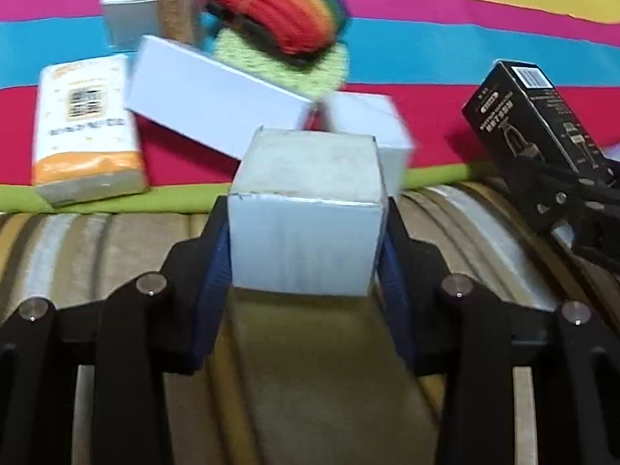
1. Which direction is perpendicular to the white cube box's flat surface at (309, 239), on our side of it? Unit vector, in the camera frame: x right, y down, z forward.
(-0.04, 0.56, -0.83)
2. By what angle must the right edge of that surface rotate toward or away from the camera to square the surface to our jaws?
Turn it away from the camera by 4°
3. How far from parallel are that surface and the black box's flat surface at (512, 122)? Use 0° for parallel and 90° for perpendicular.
58°
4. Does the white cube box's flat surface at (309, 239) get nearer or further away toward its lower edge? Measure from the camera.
Further away
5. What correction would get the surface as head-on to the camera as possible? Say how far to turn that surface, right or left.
Turn it right by 3°
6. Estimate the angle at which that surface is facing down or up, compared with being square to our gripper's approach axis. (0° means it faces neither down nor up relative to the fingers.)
0°
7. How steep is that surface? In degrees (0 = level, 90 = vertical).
56°
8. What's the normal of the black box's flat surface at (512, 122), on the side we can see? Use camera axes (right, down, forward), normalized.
(-0.85, 0.10, -0.52)
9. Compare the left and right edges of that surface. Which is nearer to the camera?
Right
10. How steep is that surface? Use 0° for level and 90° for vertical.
74°
